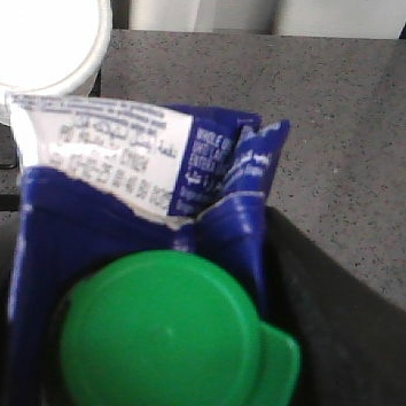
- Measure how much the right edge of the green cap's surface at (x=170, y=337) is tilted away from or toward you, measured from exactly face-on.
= 0 degrees.
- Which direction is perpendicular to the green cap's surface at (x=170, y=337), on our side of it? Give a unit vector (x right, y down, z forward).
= x=0.06, y=-0.20, z=-0.98
